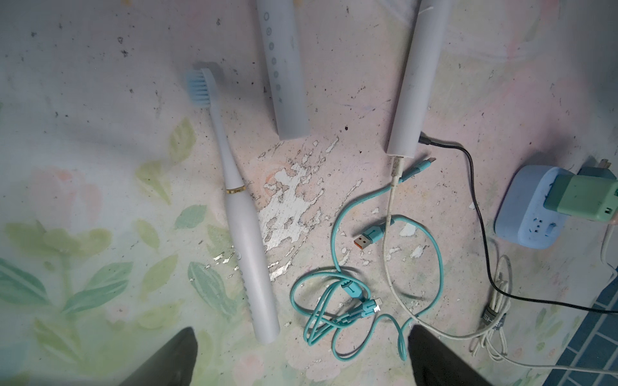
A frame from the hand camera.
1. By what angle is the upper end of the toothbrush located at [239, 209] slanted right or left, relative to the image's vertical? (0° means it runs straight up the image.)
left by 14°
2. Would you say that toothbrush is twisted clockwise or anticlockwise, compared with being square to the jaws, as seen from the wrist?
anticlockwise
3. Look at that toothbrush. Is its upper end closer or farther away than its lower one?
closer
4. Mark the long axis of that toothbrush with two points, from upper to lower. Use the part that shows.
[203, 68] and [272, 341]
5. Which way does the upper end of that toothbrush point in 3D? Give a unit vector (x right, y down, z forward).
[-0.17, -0.96, -0.22]
